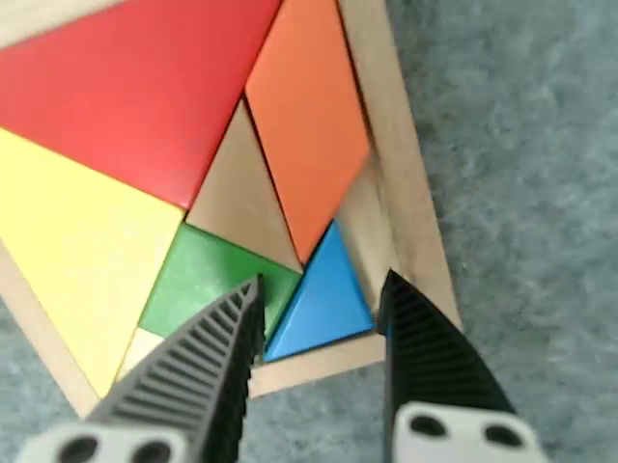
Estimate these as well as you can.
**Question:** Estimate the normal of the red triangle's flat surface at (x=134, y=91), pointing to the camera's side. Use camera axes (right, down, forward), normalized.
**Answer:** (0.00, 0.35, -0.94)

